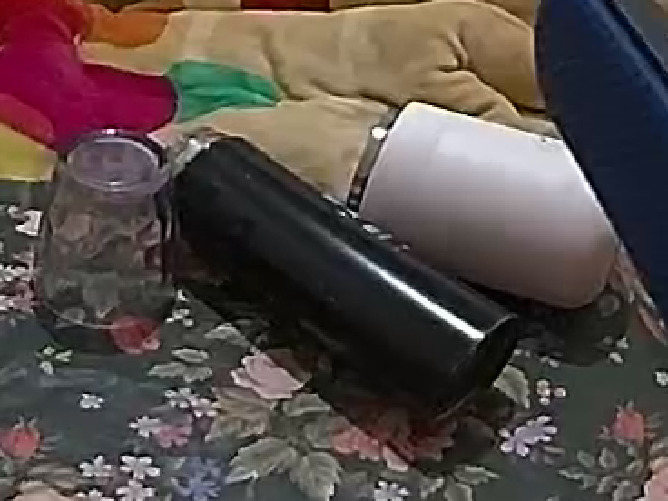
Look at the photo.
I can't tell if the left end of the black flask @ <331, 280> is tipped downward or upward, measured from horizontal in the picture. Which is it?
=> upward
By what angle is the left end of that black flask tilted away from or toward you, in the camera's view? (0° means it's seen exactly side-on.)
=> away from me by 29°
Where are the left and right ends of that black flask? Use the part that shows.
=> <171, 168> and <493, 385>
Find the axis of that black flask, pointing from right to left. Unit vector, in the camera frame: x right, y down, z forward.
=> x=-0.72, y=-0.51, z=0.48
